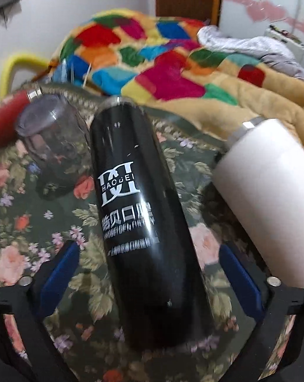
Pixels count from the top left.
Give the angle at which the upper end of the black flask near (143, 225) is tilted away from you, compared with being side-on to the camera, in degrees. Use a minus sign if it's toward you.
25
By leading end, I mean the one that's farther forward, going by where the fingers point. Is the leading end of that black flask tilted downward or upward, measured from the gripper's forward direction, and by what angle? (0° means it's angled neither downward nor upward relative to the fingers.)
Up by 51 deg
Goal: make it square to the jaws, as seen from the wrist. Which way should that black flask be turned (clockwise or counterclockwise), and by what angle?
Turn it CW by 16 deg
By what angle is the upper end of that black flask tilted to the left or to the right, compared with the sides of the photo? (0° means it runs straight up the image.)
Left by 13 deg
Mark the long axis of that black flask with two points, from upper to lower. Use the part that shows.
(117, 99) and (172, 348)
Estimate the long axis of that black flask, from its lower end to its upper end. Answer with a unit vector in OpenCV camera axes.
[-0.23, -0.88, 0.41]
